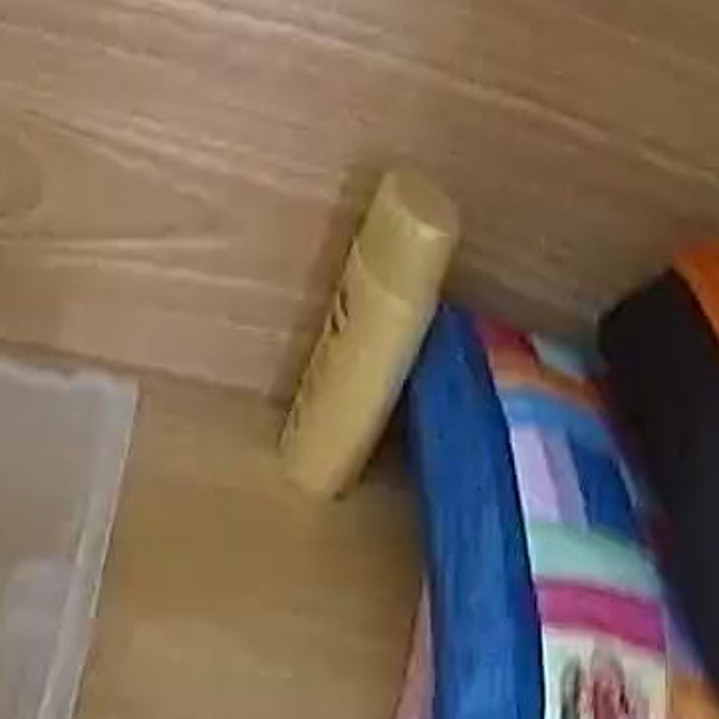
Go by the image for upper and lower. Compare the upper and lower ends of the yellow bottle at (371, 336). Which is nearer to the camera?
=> Upper
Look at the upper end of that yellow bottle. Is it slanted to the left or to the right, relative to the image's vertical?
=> Right
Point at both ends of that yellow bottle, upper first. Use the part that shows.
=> (429, 180) and (308, 489)
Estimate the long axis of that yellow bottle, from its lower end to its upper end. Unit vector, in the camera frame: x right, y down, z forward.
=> [0.34, -0.80, -0.50]
